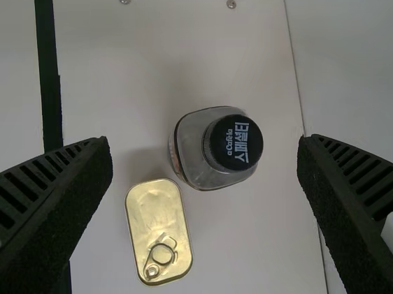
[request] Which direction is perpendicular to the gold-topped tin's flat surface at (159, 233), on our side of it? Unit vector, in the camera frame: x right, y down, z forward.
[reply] [0.15, -0.03, -0.99]
